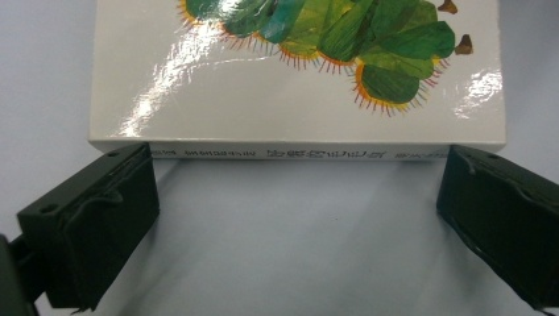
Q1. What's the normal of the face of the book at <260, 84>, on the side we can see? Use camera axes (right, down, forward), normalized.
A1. (0.01, -0.14, -0.99)

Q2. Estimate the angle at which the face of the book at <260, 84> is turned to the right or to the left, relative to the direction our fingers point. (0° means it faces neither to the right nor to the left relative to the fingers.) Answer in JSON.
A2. {"direction": "right", "degrees": 1}

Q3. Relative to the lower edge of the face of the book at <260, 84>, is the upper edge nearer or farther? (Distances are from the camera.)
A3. farther

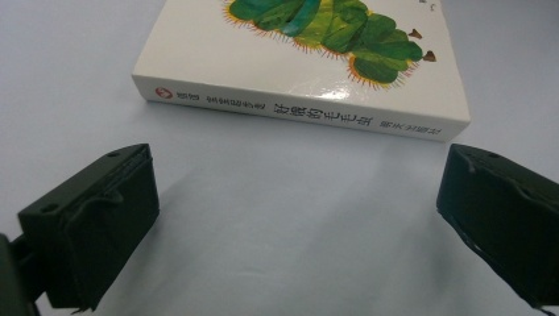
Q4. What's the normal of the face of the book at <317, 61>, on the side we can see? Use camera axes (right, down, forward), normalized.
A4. (0.08, -0.41, -0.91)

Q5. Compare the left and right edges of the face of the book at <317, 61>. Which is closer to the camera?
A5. left

